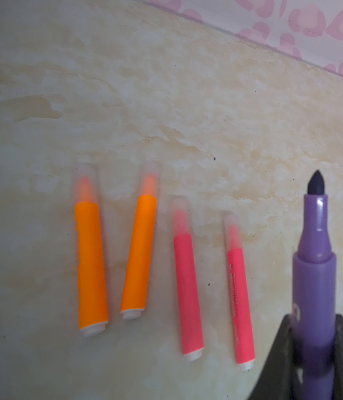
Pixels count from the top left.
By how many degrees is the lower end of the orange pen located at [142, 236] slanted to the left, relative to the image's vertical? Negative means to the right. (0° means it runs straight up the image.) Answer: 7
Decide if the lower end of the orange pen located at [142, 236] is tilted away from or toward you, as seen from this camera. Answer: Toward me.
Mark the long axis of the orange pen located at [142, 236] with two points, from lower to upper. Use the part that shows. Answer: [132, 318] and [152, 162]
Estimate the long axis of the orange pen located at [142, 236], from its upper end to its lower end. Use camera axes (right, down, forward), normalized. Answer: (-0.06, 0.87, -0.50)
